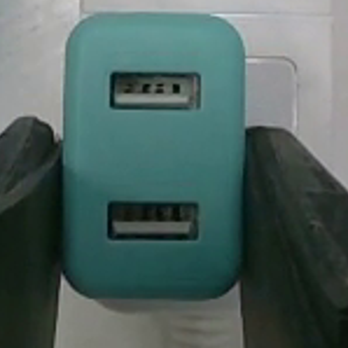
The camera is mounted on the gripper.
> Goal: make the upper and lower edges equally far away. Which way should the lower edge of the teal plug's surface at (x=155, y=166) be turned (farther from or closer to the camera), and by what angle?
Turn it closer to the camera by 4 degrees
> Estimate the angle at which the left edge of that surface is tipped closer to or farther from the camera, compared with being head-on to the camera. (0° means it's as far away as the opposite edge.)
Closer by 2 degrees
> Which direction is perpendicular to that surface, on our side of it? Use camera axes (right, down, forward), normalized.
x=0.05, y=0.07, z=-1.00
